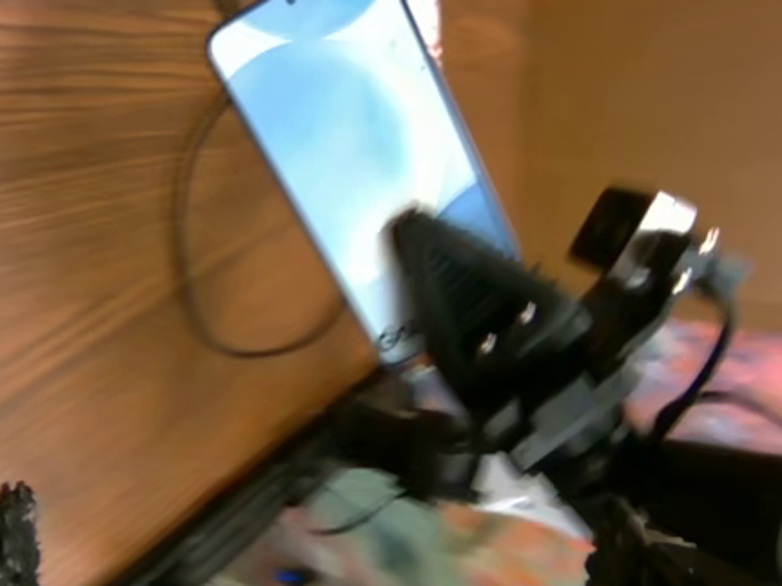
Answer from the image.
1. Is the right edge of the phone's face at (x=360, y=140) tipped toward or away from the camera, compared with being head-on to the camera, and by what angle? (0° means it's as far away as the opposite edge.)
Away by 12°.
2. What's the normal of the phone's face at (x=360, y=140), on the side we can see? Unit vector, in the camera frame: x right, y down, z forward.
[0.26, 0.27, -0.93]
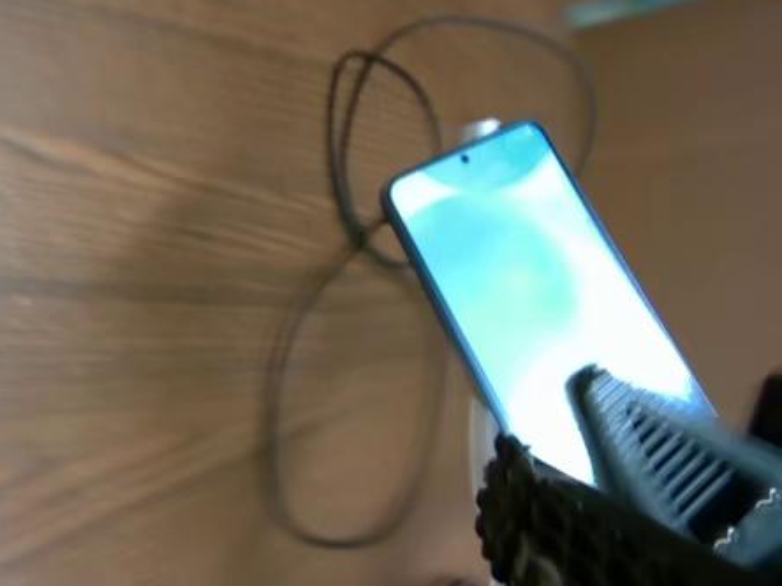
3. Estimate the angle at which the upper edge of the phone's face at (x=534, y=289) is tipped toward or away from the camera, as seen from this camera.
Away by 11°.
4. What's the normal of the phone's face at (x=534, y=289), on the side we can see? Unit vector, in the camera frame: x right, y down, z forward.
[0.34, -0.15, -0.93]
